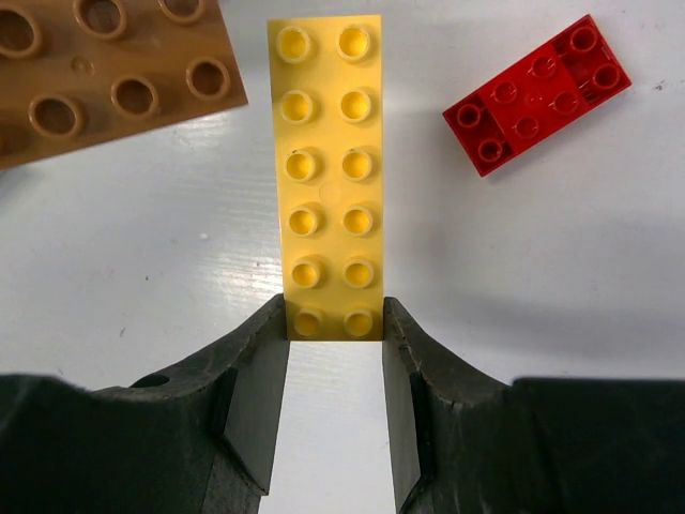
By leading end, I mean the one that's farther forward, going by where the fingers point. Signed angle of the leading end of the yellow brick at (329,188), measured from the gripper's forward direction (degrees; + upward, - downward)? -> 55
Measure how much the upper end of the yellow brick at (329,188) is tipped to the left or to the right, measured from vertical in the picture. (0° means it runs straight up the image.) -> to the left by 3°
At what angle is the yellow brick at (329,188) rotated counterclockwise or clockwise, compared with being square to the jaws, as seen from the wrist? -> counterclockwise by 2°
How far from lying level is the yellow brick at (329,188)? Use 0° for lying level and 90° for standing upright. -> 6°
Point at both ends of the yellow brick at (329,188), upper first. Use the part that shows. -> (321,16) and (336,342)
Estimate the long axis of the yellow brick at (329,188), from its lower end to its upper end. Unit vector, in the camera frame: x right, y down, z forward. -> (-0.04, -0.96, -0.27)
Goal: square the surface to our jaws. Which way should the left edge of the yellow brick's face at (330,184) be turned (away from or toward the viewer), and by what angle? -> turn it toward the viewer by 2°
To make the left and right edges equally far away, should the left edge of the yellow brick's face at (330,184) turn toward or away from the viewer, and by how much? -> turn it toward the viewer by 6°
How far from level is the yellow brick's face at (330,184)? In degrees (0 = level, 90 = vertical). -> 11°
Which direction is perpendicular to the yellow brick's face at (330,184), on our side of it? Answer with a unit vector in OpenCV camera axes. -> (-0.07, 0.27, -0.96)
